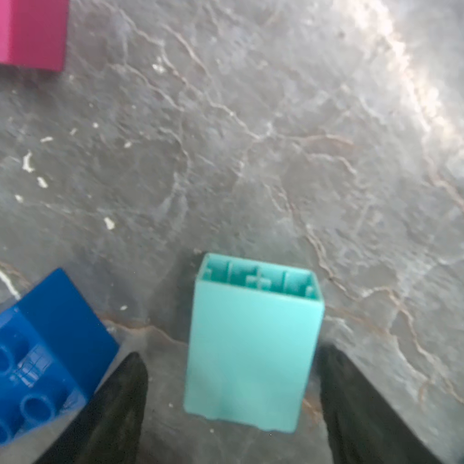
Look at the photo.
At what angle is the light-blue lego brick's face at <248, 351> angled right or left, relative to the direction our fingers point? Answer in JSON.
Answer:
{"direction": "left", "degrees": 3}
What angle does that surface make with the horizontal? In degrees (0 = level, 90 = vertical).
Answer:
3 deg
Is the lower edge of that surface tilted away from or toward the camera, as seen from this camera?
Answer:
Away
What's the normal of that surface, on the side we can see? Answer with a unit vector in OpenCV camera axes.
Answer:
x=-0.06, y=0.35, z=-0.93
